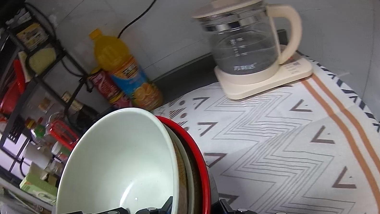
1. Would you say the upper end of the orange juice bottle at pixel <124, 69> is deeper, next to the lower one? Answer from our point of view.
no
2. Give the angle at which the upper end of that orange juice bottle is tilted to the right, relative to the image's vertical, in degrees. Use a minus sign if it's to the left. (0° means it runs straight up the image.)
-37
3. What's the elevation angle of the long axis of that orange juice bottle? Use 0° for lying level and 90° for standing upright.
84 deg
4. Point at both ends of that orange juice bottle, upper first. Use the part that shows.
<94, 30> and <154, 110>
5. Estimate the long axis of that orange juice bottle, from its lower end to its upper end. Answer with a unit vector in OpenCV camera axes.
[-0.44, -0.74, -0.51]
